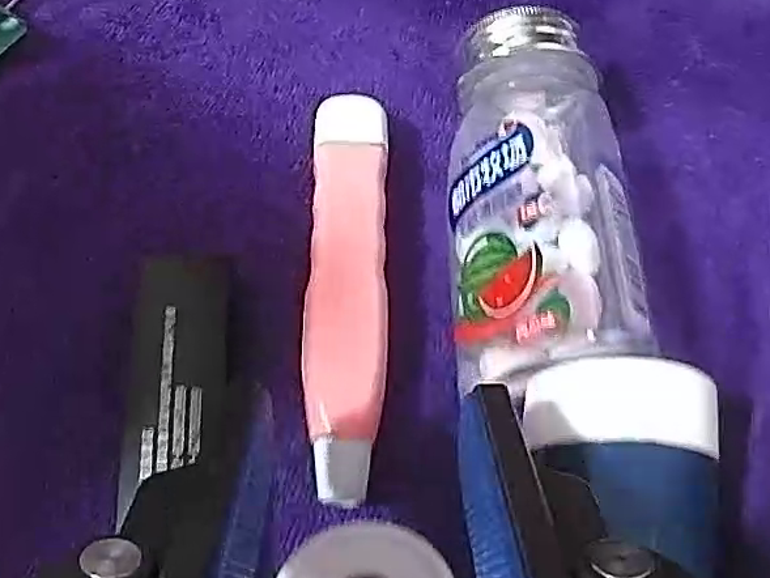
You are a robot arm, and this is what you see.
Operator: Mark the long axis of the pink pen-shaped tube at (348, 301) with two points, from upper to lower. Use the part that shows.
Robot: (350, 96) and (346, 505)
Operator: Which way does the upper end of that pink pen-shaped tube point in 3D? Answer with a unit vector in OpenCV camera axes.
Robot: (-0.01, -0.92, 0.39)
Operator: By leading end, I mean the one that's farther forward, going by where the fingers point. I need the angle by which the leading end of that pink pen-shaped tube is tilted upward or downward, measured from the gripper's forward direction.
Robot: 46 degrees up
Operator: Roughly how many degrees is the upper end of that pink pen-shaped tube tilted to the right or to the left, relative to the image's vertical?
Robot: 0 degrees
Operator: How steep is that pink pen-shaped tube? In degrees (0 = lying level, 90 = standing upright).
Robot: 1 degree
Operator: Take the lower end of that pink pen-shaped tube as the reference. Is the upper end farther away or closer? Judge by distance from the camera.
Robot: farther away
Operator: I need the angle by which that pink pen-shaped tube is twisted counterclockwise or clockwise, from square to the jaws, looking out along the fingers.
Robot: 0 degrees
